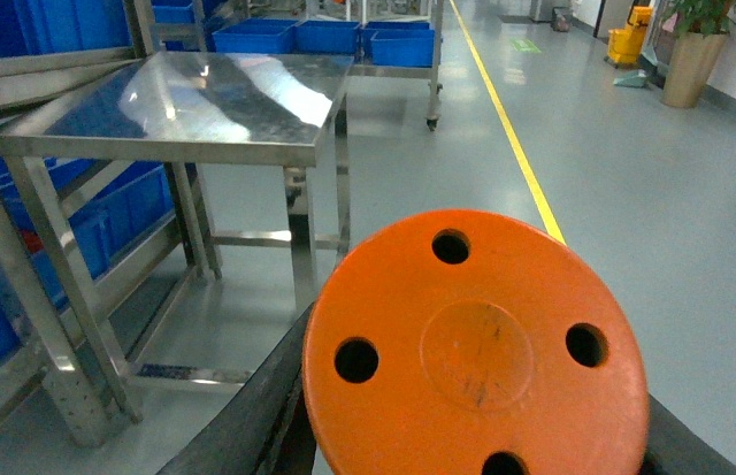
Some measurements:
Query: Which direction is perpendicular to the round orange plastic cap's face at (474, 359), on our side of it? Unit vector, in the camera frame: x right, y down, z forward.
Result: x=-0.04, y=-0.22, z=-0.97
